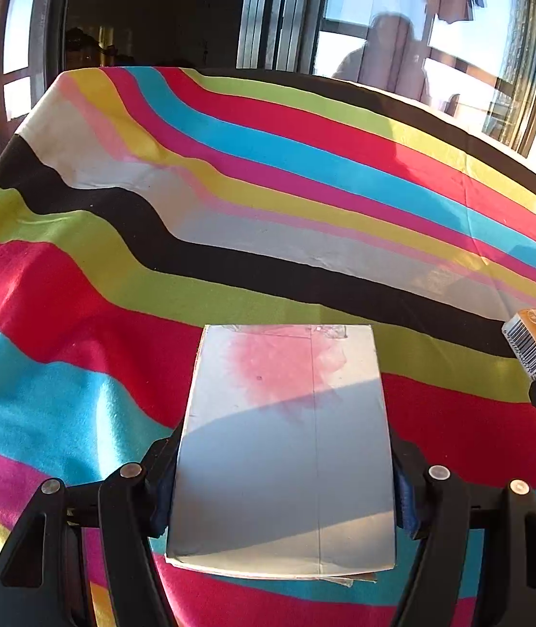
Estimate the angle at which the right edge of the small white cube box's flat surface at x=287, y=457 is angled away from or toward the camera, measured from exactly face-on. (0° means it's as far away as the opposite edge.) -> 0°
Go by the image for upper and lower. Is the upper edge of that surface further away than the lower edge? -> yes
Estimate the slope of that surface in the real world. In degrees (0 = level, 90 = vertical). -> 7°
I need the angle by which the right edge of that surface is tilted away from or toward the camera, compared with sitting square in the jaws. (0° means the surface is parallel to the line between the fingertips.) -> 1° toward
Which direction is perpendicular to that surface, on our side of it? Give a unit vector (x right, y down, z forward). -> [-0.04, -0.69, -0.72]
